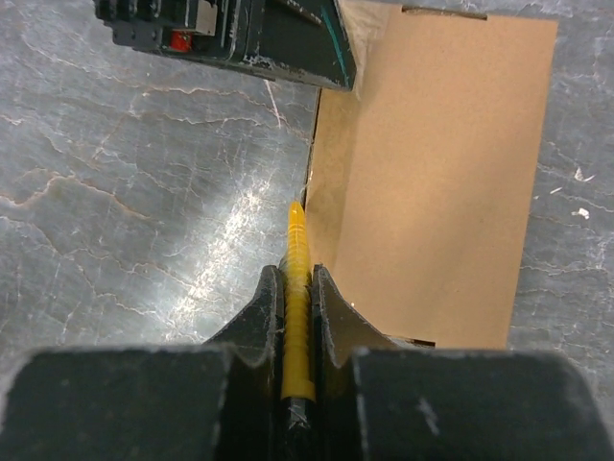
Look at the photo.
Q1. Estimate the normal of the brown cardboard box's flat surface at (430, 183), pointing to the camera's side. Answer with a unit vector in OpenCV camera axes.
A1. (-0.06, 0.02, -1.00)

